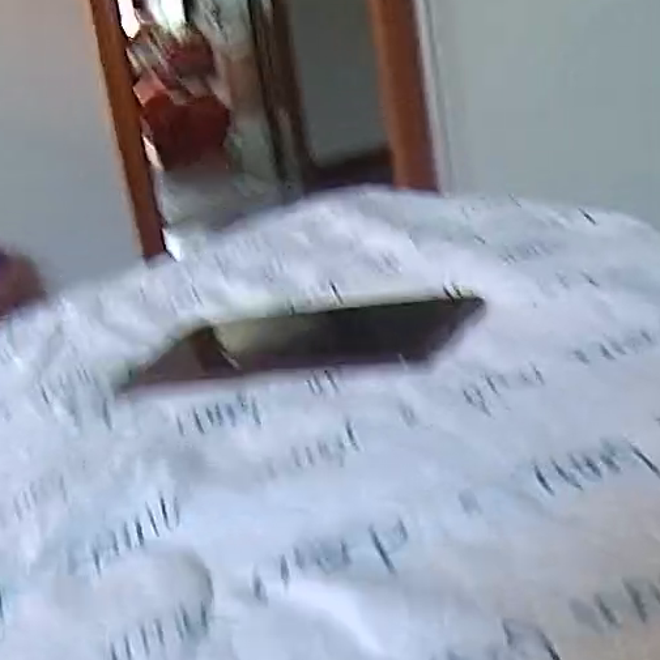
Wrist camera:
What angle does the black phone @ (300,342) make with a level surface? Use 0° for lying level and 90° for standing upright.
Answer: 0°.
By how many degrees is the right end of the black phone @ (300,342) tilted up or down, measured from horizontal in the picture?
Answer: 7° up.
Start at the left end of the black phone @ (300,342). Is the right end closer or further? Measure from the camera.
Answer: Closer.
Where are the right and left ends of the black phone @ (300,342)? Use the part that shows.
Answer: (485,324) and (117,371)
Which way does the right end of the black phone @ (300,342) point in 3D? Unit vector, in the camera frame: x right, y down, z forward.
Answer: (0.89, -0.09, -0.44)
